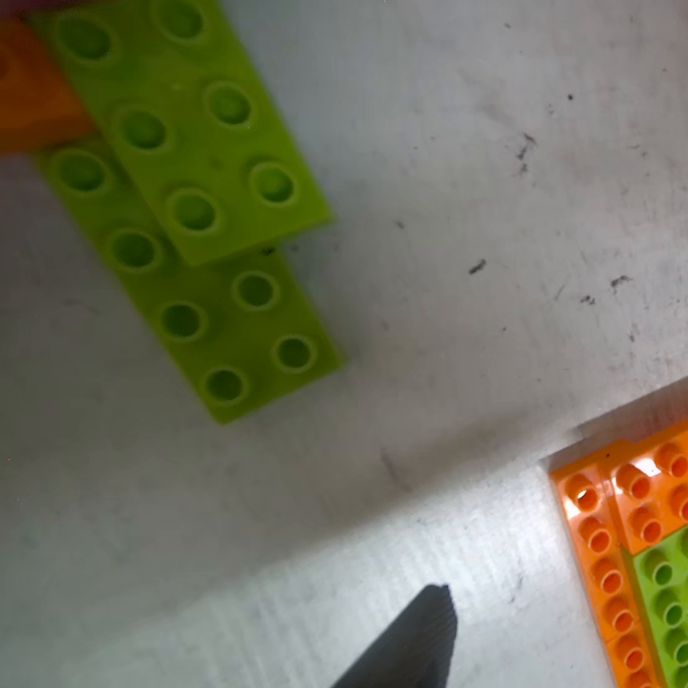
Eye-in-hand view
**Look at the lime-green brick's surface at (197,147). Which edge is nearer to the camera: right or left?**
the right edge

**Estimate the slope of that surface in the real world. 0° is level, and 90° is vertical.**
2 deg

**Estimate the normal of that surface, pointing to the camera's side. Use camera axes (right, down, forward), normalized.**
[-0.11, 0.06, -0.99]

